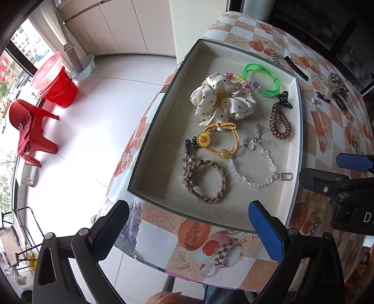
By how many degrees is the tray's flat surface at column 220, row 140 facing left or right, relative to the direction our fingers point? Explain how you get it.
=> Normal (right, down, forward): [-0.02, -0.24, -0.97]
Fingers: [0.00, -0.21, 0.98]
Result: 2 deg left.
